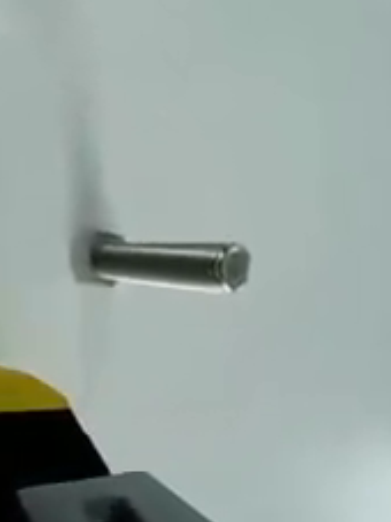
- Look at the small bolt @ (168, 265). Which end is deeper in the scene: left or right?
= the left end
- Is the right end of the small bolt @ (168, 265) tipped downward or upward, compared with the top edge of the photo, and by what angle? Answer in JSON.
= {"direction": "down", "degrees": 6}
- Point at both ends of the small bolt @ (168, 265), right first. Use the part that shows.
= (249, 272) and (85, 256)
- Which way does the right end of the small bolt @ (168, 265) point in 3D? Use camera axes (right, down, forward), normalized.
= x=0.63, y=0.06, z=-0.77
